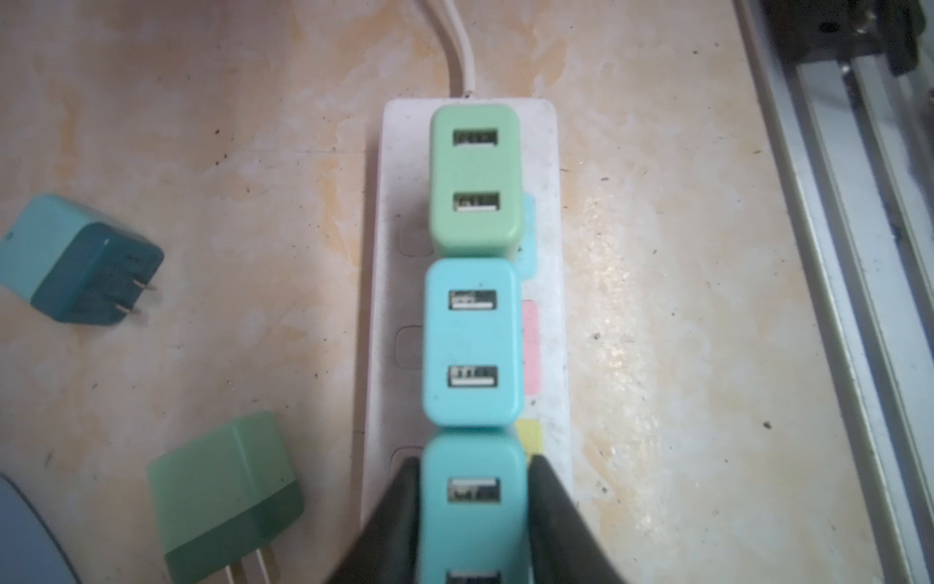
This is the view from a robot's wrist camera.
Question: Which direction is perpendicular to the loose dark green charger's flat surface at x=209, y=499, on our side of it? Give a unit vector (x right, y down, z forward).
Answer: x=-0.05, y=-0.19, z=-0.98

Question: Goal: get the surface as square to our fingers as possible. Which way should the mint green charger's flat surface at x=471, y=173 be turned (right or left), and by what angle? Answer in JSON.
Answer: {"turn": "right", "degrees": 2}

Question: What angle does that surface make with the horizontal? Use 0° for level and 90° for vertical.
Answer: 2°

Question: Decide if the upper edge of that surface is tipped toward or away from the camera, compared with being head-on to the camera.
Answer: Away

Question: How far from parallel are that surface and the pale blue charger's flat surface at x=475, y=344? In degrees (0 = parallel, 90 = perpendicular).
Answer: 1°

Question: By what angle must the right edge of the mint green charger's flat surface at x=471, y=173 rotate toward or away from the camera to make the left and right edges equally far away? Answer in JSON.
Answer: {"turn": "away", "degrees": 1}

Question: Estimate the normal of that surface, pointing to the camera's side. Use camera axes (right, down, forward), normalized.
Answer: x=-0.03, y=-0.20, z=-0.98

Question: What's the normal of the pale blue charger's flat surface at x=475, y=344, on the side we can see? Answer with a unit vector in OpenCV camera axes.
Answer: x=-0.02, y=-0.19, z=-0.98

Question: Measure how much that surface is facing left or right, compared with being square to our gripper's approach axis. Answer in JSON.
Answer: {"direction": "none", "degrees": 0}

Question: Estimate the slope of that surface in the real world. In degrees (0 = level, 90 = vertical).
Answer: 2°

